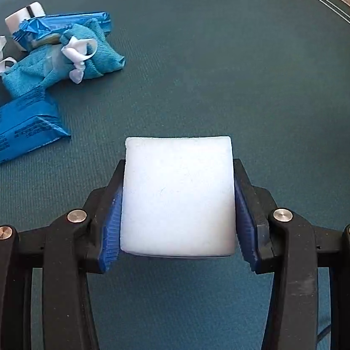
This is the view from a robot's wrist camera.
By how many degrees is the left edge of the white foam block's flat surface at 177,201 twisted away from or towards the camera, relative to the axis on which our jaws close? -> 3 deg away from the camera
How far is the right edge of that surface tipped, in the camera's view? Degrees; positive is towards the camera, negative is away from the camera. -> 3
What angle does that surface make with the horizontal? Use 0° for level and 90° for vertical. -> 10 deg
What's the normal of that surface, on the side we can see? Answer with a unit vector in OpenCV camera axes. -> [-0.07, -0.23, -0.97]
